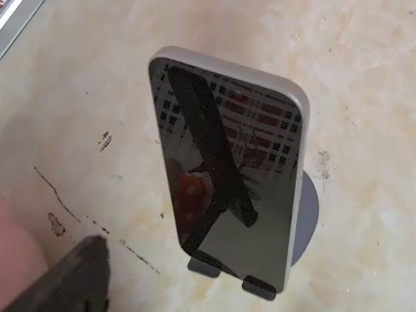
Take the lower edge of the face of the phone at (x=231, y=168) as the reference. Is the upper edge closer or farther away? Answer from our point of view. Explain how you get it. Normal (right, down, forward): [-0.46, 0.70, -0.55]
Result: Closer
